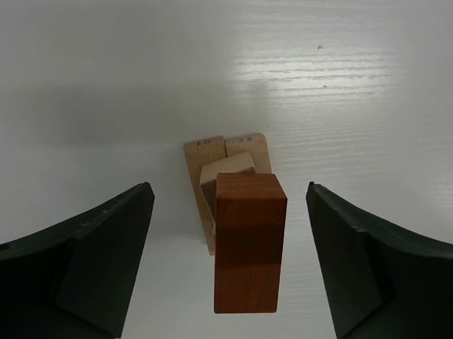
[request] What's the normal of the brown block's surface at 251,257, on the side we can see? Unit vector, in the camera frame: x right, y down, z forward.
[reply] x=0.02, y=0.31, z=-0.95
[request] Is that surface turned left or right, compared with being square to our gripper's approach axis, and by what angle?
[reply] 5 deg right
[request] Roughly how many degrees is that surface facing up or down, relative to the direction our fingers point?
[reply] 35 deg up
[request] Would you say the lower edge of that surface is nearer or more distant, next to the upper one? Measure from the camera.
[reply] More distant
